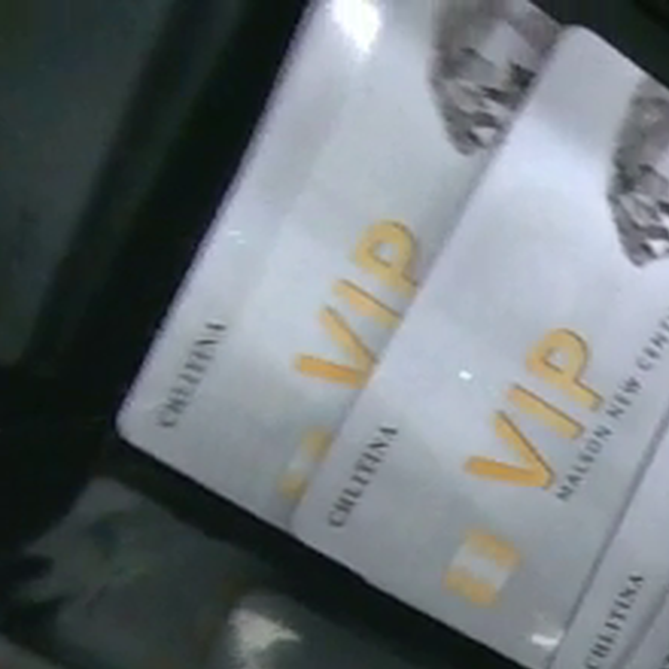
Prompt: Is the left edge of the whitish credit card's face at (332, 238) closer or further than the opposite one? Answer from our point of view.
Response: further

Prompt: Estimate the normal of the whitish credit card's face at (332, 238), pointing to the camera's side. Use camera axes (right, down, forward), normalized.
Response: (-0.32, 0.05, -0.95)

